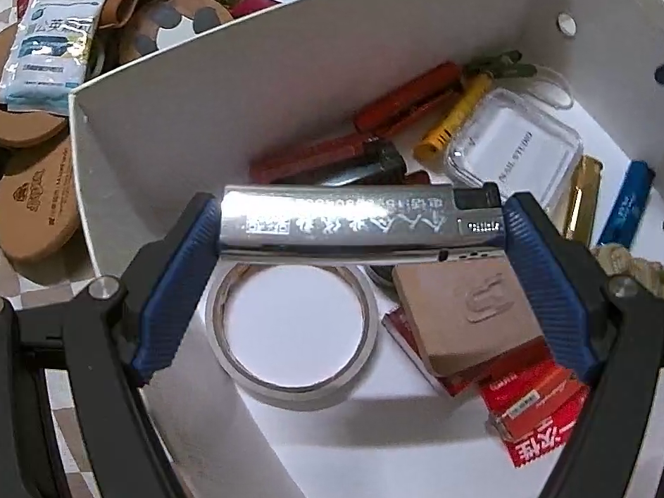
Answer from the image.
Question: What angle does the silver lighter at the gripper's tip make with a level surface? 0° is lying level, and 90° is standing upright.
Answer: 3 degrees

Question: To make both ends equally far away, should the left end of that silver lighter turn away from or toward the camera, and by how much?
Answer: 0 degrees

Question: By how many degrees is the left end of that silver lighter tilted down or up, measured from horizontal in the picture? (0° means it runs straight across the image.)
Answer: down by 1 degree

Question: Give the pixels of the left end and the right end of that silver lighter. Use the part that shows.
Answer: (216, 223) and (506, 219)

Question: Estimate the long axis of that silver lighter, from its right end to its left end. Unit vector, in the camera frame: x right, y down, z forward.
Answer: [-1.00, 0.00, 0.07]

